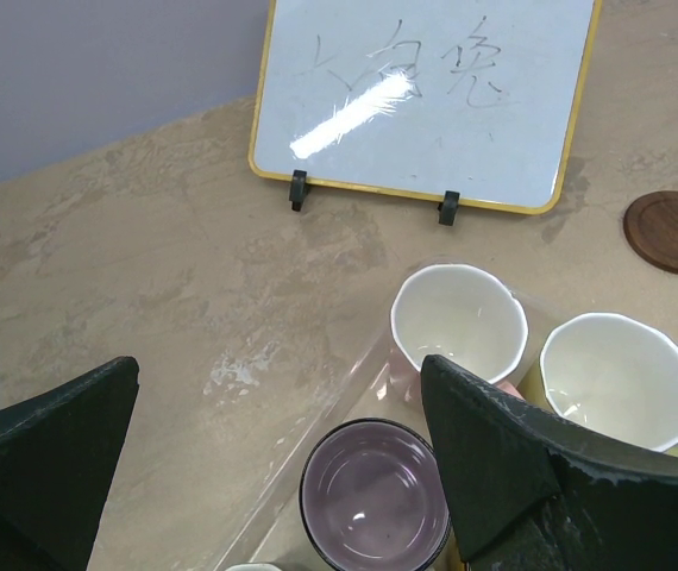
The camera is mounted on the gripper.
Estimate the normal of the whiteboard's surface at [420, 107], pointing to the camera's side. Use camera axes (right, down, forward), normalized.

x=-0.16, y=0.07, z=-0.99

